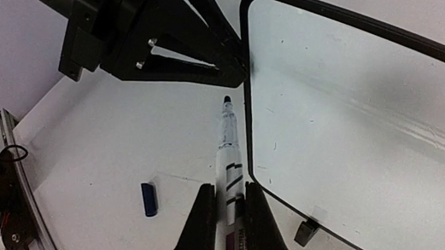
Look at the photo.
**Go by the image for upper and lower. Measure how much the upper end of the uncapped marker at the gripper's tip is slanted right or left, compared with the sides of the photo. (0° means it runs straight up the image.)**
1 degree left.

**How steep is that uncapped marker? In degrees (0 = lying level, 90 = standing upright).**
19 degrees.

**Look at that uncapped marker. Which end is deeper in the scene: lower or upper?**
Upper.

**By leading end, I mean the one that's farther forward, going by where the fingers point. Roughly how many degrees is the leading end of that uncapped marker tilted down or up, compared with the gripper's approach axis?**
1 degree up.

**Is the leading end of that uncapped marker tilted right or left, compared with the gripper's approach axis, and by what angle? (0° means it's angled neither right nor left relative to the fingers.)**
1 degree left.

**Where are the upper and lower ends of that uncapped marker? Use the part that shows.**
x=228, y=95 and x=230, y=249

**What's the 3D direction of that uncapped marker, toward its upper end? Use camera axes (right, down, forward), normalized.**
x=0.01, y=-0.68, z=0.73

